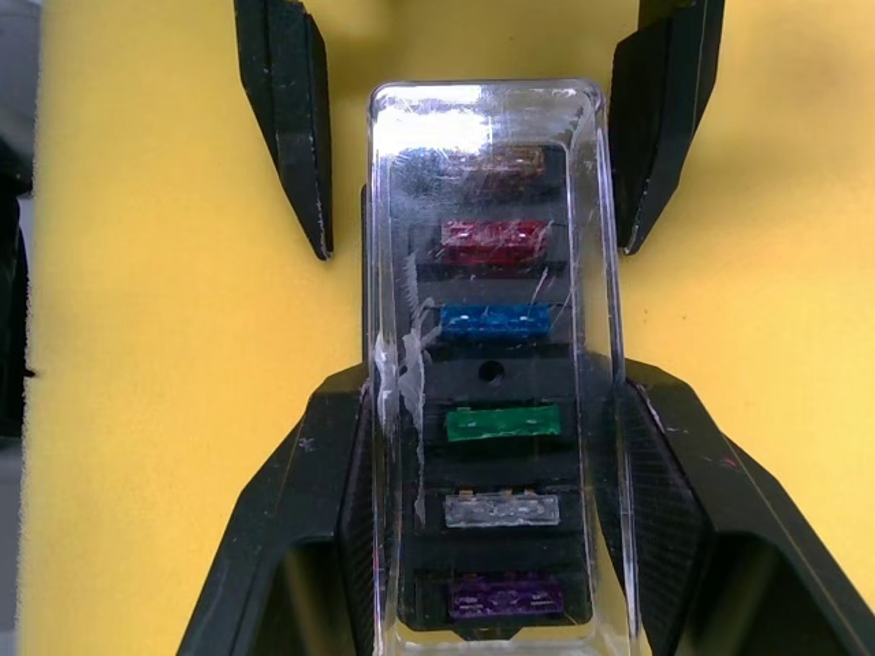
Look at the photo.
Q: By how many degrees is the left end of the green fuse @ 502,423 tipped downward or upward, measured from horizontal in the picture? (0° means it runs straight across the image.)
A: 5° downward
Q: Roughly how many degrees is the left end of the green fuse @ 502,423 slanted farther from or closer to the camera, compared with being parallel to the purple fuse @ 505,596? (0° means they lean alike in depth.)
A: 0°
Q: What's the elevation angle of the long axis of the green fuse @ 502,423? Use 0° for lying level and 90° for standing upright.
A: 3°
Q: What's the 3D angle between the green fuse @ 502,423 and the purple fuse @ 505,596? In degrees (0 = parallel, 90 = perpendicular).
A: 0°
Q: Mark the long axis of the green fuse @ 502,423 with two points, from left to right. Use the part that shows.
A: 446,428 and 559,418
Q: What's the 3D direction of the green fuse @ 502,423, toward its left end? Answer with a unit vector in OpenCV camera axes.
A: (-1.00, 0.08, 0.00)
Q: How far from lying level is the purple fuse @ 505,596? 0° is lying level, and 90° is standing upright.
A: 3°
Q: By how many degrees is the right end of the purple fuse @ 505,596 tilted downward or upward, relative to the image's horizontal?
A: 5° upward
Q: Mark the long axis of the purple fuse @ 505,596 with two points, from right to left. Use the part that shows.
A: 561,591 and 449,601
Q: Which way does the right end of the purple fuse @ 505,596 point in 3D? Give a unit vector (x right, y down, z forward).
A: (1.00, -0.09, 0.00)
